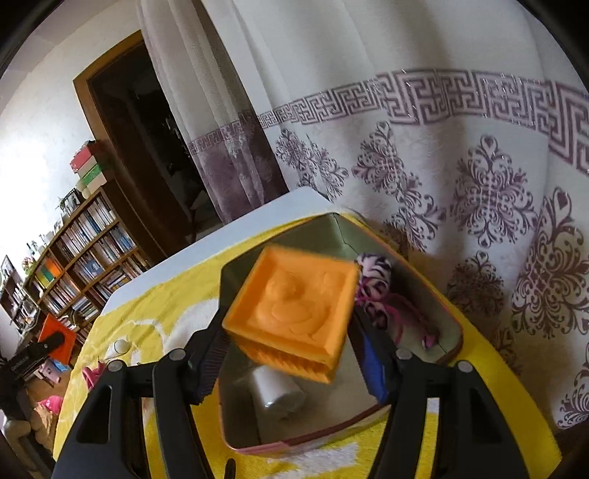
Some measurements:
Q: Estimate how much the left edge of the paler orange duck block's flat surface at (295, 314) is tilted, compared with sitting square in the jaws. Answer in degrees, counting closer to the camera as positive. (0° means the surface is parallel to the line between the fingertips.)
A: -7
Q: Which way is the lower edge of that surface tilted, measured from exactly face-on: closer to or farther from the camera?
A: closer
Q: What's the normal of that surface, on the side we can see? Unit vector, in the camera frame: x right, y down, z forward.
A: [-0.11, -0.71, -0.69]
